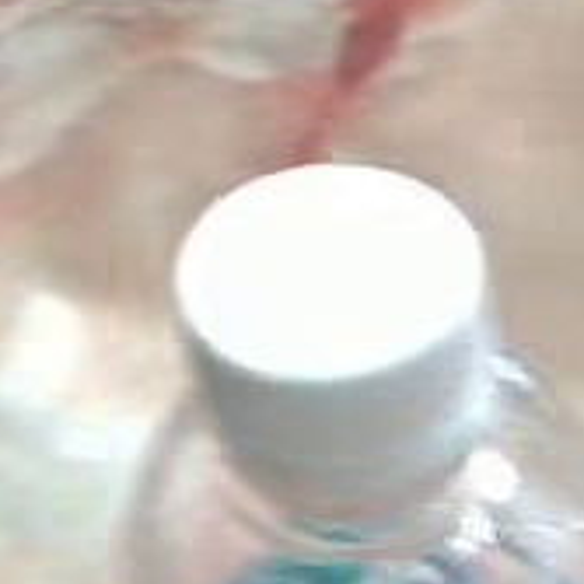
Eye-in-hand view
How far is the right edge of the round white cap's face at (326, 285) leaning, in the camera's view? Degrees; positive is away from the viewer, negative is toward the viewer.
-9
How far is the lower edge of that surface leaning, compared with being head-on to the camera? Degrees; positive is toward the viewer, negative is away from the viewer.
44
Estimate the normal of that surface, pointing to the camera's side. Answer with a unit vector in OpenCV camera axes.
[-0.13, -0.69, -0.71]
